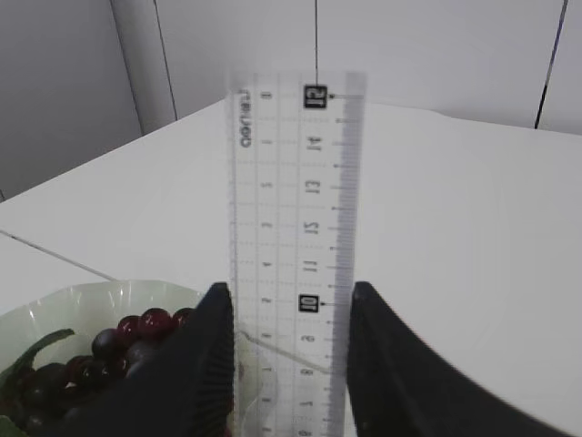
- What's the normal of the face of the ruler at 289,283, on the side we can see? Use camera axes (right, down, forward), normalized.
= x=-0.09, y=0.32, z=-0.94
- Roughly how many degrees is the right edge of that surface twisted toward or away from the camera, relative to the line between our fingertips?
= toward the camera by 6°
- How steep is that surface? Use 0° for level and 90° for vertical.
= 76°
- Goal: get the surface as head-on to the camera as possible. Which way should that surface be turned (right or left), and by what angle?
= turn it right by 6°
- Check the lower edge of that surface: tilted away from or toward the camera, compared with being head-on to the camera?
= away from the camera
